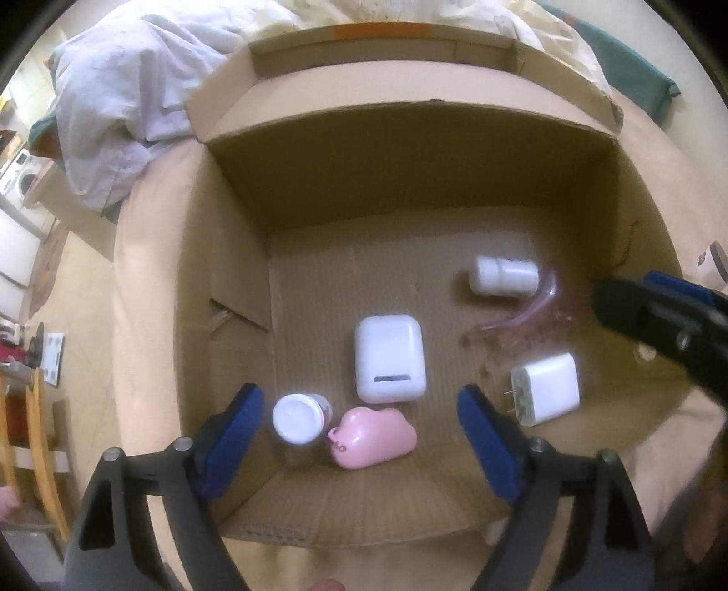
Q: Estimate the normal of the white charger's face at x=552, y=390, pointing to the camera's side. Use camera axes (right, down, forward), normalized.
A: x=-0.05, y=-0.29, z=-0.96
